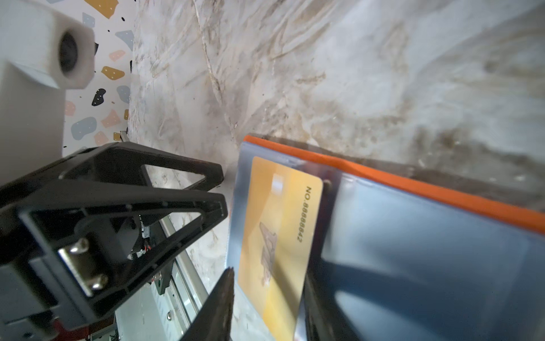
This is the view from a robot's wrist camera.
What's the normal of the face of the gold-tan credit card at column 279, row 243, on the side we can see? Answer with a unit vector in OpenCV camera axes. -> x=-0.74, y=0.01, z=-0.67
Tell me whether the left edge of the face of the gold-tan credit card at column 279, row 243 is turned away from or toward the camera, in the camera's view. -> away
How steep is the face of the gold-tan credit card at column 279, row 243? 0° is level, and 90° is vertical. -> 5 degrees
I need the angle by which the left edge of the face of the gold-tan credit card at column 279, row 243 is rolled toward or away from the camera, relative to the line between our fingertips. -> away by 49 degrees
